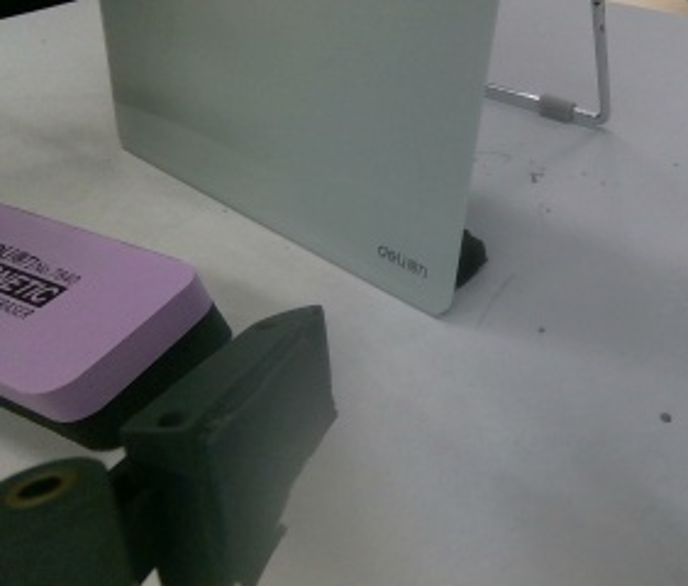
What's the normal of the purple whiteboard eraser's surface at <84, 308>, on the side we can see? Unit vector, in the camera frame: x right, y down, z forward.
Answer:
(-0.24, -0.71, -0.66)
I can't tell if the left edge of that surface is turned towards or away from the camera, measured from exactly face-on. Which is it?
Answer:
Away.
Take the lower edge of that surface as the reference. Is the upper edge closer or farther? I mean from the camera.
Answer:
Farther.
